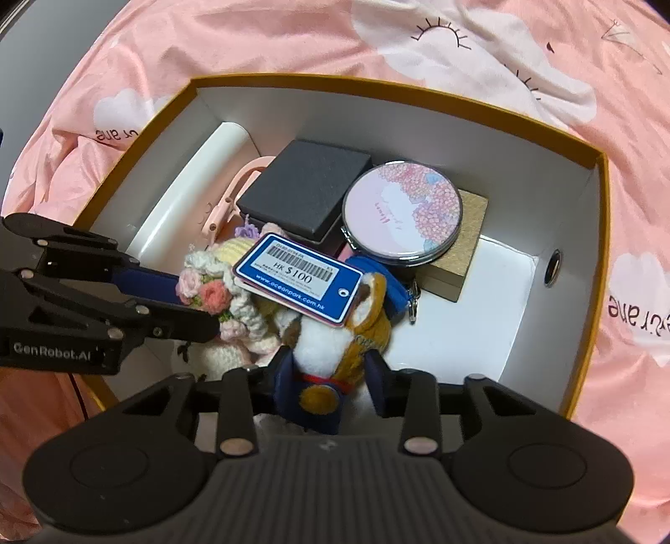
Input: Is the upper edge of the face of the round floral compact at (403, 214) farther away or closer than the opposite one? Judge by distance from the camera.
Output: farther away
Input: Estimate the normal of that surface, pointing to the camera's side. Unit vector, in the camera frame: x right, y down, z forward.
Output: [-0.23, -0.36, -0.90]
